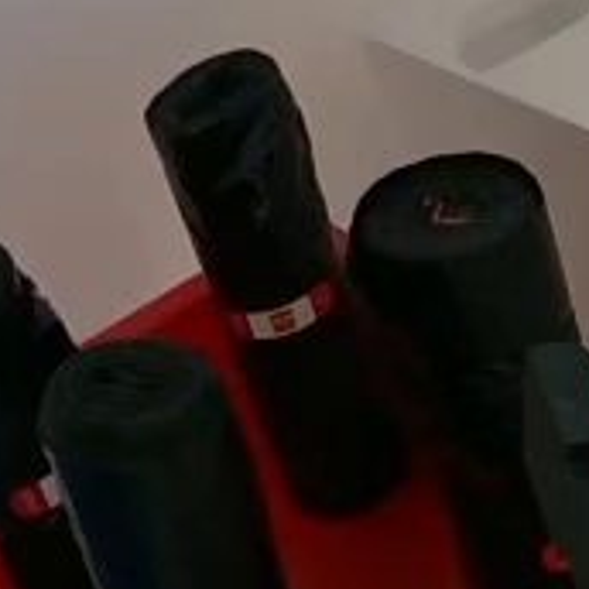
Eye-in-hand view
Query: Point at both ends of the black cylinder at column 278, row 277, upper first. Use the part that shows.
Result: column 201, row 62 and column 361, row 508
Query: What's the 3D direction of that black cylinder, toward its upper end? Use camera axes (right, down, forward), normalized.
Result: [-0.27, -0.77, -0.58]
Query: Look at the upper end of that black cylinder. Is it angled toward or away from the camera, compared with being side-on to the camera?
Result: toward the camera
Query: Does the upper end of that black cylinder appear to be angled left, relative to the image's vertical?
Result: yes
